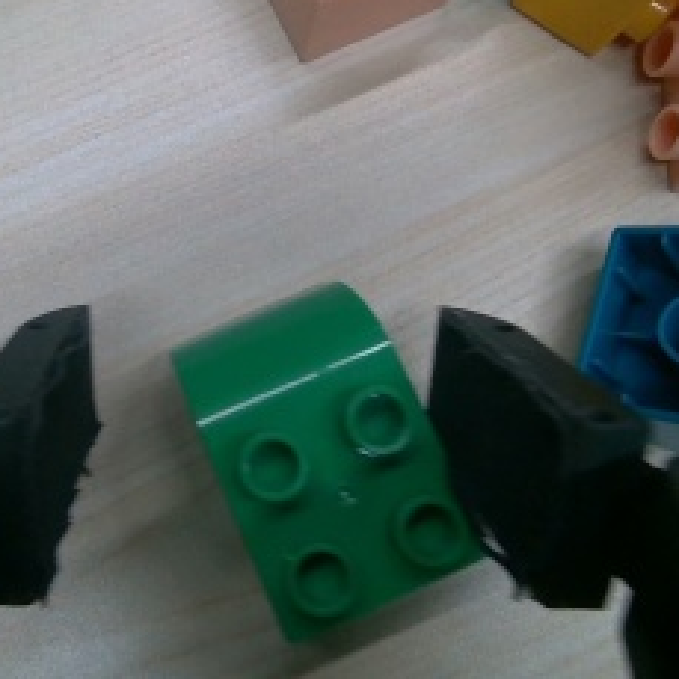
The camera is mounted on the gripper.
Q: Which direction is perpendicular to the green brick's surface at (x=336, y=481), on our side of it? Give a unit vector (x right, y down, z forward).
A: [0.19, -0.10, -0.98]
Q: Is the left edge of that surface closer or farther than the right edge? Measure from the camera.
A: closer
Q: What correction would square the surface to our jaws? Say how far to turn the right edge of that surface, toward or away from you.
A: turn it away from me by 1 degree
